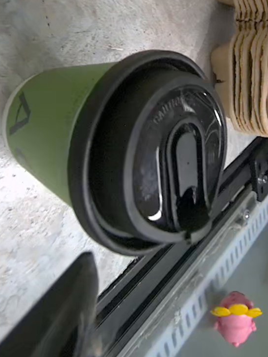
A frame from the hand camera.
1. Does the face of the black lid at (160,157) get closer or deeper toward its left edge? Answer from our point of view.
closer
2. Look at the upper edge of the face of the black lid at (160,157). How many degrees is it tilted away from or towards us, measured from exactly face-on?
14 deg towards us
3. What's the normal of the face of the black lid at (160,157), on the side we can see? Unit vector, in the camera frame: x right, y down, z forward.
x=0.62, y=0.22, z=-0.76
